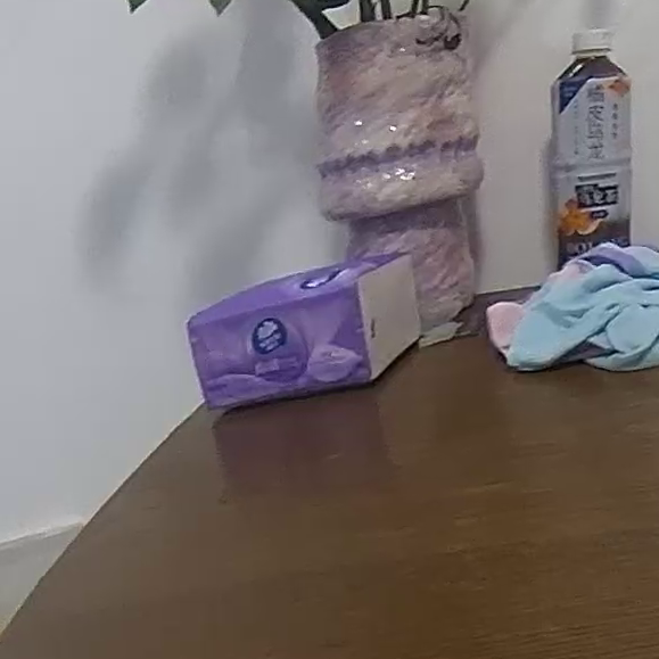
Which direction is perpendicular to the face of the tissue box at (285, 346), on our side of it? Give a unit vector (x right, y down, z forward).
x=-0.39, y=0.23, z=-0.89
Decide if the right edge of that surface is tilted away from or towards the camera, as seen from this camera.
towards the camera
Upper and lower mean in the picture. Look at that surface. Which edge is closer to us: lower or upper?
the upper edge
